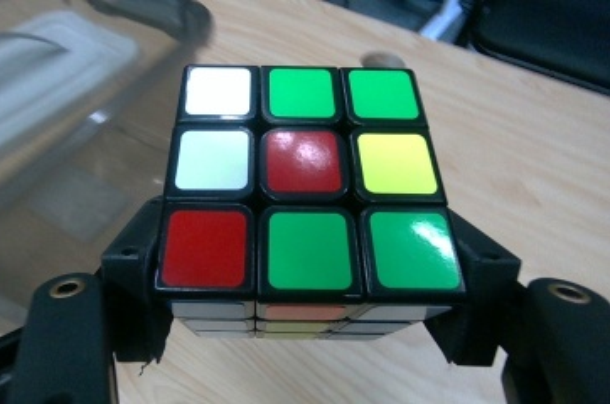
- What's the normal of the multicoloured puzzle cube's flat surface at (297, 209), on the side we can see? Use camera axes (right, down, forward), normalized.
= x=0.11, y=-0.47, z=-0.88
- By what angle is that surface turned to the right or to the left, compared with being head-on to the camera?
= right by 6 degrees
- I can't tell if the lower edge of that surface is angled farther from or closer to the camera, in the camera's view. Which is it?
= closer
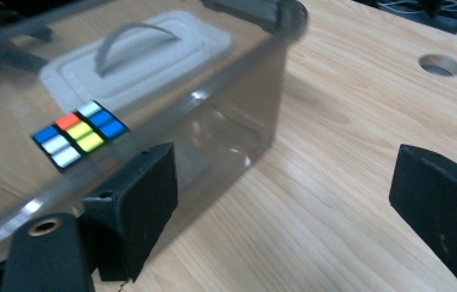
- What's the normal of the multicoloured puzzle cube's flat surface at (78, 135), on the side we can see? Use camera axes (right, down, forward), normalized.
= x=-0.12, y=-0.63, z=-0.77
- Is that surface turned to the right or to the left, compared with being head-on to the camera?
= left
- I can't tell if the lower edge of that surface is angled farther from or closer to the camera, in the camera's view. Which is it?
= closer
